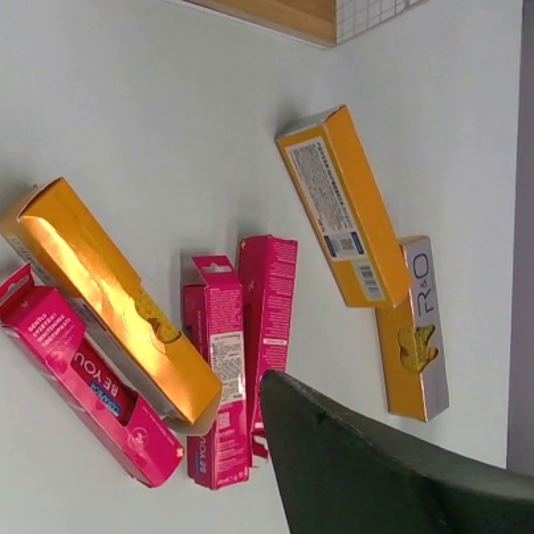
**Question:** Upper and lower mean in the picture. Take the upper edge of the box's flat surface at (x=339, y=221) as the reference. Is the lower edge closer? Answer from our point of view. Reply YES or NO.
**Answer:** NO

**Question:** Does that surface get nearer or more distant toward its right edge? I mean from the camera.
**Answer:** Nearer

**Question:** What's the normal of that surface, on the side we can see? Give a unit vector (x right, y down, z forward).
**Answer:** x=-0.50, y=0.55, z=-0.67

